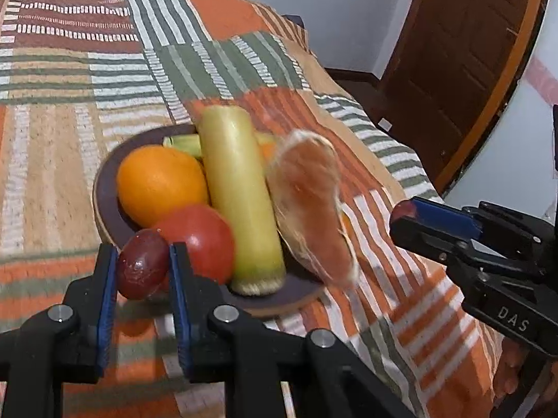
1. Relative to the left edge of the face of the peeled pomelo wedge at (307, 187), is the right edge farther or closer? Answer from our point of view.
Closer
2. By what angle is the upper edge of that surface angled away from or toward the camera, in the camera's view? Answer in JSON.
{"direction": "toward", "degrees": 31}
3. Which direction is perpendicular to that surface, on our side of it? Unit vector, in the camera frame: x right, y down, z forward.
x=-0.39, y=0.53, z=-0.75
